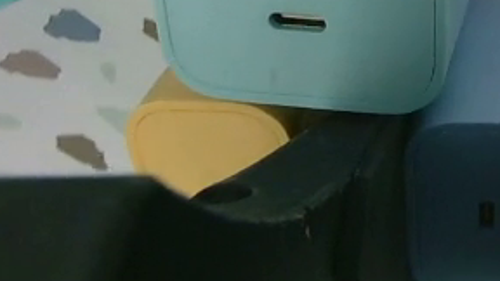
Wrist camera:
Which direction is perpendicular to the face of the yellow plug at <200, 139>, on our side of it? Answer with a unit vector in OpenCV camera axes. [-0.37, 0.60, -0.71]
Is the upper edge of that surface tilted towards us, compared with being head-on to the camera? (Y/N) Y
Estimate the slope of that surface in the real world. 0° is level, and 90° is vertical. 6°
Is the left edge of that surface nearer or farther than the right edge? farther
